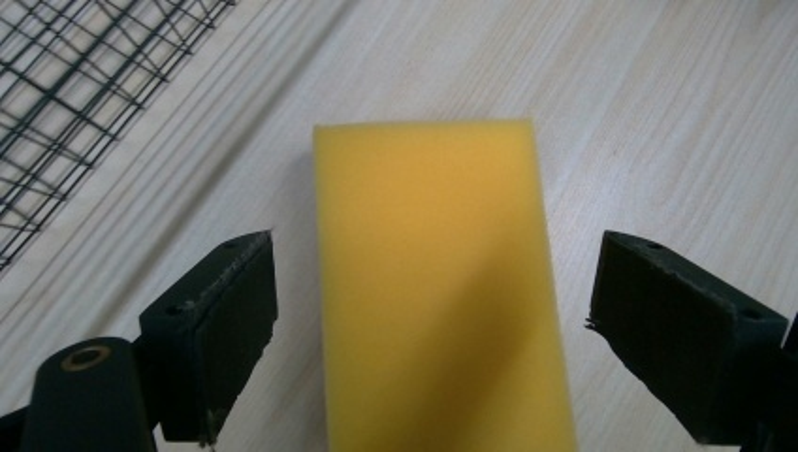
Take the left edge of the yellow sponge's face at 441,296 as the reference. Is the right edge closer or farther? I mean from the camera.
farther
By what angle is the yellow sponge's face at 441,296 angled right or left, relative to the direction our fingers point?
6° right
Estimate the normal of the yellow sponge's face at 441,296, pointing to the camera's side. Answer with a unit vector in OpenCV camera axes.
x=0.10, y=-0.16, z=-0.98
